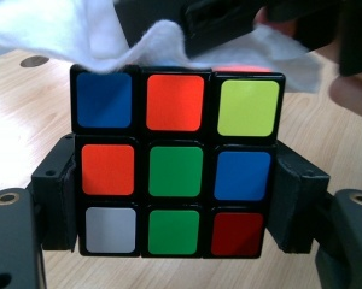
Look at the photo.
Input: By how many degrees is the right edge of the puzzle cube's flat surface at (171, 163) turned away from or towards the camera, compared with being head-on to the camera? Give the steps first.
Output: Normal (right, down, forward): (0.12, 0.18, -0.98)
Result: Away by 5°.
